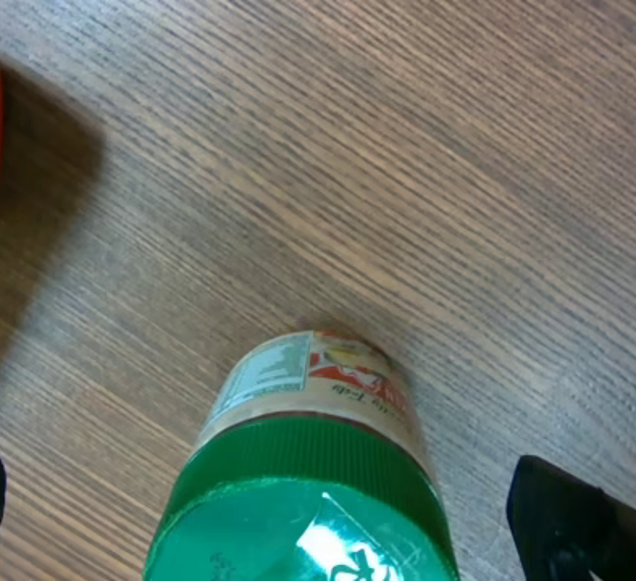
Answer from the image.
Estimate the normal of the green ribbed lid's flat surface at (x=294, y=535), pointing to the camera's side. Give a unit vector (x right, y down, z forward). (-0.01, 0.15, -0.99)
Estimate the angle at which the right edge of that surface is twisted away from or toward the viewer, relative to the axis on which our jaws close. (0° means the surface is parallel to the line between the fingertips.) 7° toward the viewer
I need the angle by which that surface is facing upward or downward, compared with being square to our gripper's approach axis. 16° upward
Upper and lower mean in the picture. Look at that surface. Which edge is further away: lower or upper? The lower edge
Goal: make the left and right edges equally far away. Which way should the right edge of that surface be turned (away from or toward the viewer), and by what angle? Turn it 4° away from the viewer
